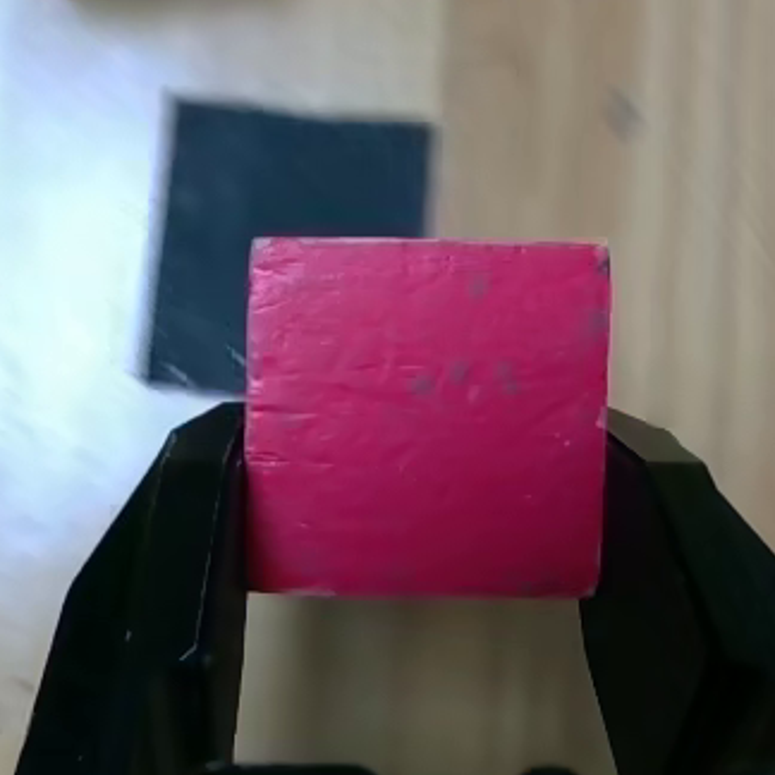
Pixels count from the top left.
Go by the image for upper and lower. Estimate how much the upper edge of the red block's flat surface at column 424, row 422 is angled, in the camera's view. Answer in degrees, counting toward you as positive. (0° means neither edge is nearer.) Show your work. Normal (right, down, forward): x=0.05, y=0.06, z=-1.00
Result: 5
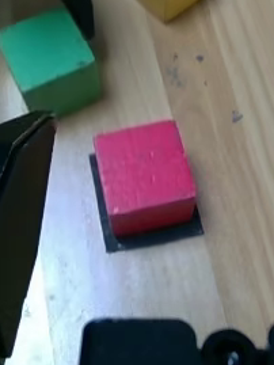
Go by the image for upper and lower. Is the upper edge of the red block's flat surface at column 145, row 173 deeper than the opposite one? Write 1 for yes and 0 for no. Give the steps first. Normal (right, down, forward): x=-0.02, y=-0.32, z=-0.95
Result: 1
